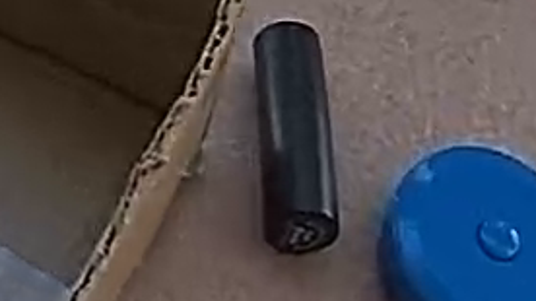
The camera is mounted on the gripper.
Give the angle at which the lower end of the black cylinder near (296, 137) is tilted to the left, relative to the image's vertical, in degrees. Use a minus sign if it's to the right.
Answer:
-5
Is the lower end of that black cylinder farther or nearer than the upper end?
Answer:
nearer
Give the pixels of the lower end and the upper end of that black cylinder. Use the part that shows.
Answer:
(304, 253) and (285, 22)
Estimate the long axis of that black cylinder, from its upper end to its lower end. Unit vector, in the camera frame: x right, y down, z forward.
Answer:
[0.05, 0.82, -0.57]
